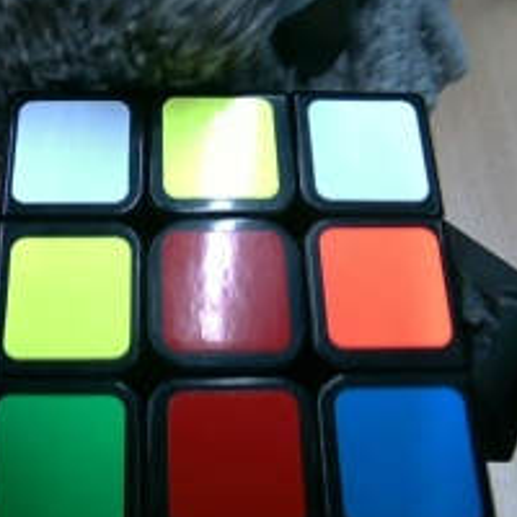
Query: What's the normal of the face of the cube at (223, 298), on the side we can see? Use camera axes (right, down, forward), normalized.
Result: [0.15, -0.28, -0.95]
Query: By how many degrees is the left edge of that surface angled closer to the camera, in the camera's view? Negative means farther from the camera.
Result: 5
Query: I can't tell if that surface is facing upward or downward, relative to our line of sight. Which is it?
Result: up
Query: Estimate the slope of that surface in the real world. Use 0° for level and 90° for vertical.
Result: 19°
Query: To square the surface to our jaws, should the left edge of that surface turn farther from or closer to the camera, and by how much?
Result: turn it closer to the camera by 1°
